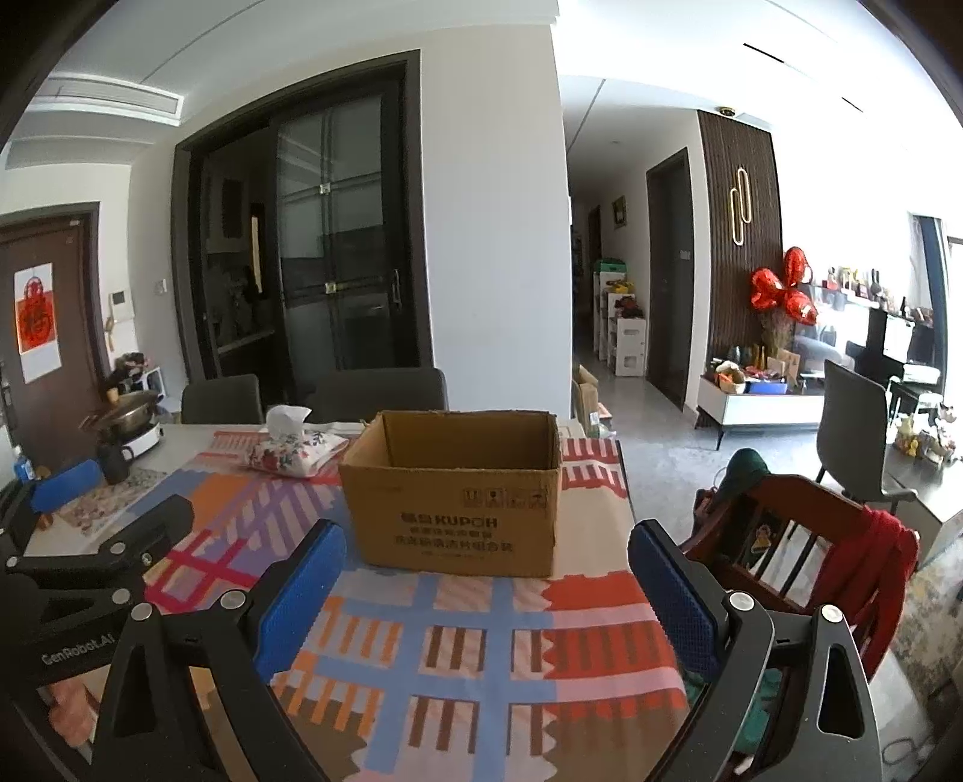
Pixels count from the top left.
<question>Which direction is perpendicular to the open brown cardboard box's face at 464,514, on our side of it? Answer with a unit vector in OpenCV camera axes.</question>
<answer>(-0.13, 0.35, -0.93)</answer>
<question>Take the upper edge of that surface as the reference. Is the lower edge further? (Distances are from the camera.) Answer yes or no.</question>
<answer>yes</answer>
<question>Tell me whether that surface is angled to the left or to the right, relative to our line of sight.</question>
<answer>to the left</answer>
